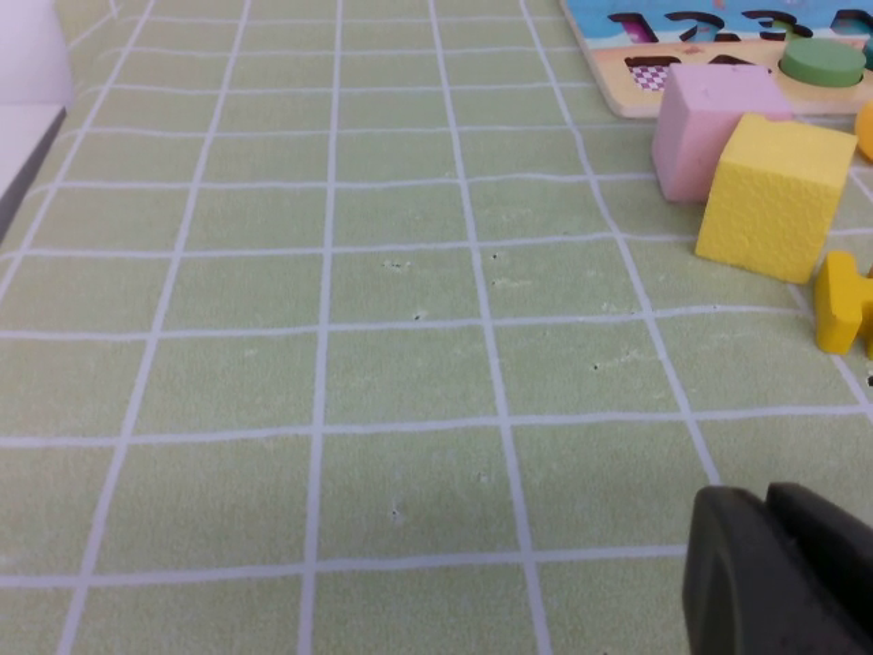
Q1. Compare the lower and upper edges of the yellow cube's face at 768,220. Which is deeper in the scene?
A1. the lower edge

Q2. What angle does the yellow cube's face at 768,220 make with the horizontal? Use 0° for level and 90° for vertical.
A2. 90°

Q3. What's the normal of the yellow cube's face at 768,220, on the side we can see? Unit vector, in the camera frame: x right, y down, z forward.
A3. x=-0.46, y=0.57, z=-0.68

